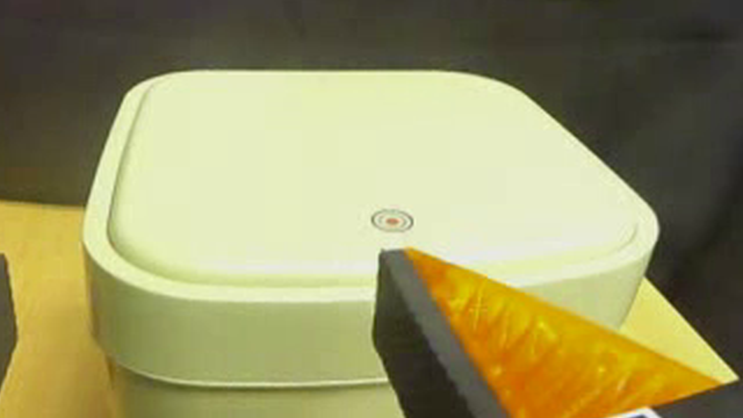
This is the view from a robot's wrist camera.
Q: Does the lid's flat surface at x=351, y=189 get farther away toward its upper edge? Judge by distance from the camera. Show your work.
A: Normal (right, down, forward): [0.12, -0.84, -0.53]
Result: Yep.
